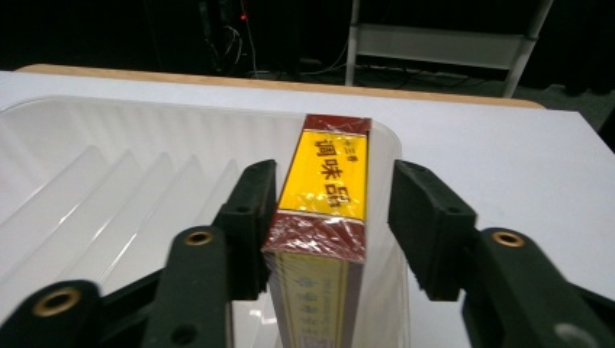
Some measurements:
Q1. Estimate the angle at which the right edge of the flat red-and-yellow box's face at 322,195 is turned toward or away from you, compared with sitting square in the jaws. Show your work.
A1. Normal (right, down, forward): (0.00, -0.70, -0.72)
Line between the fingertips: (1.00, 0.01, 0.01)
Result: 1° toward

